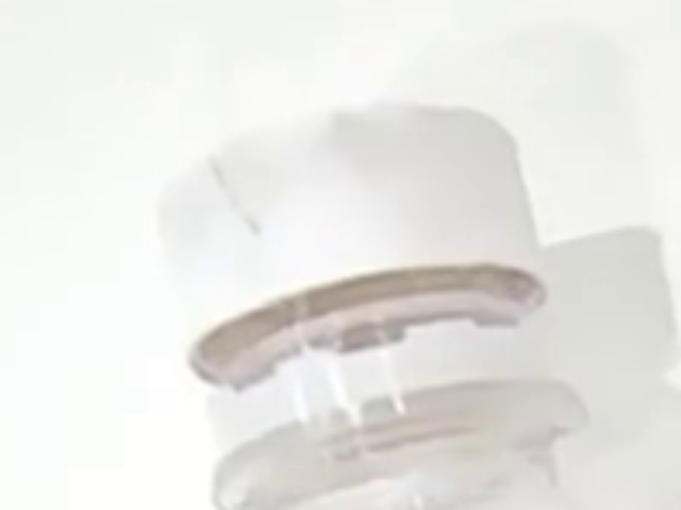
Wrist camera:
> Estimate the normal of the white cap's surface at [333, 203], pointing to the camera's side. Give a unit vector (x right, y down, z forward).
[-0.33, -0.19, -0.92]
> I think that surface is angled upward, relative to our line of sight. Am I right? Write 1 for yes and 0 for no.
1
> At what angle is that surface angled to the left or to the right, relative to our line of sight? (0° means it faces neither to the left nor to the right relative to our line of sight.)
20 degrees left.
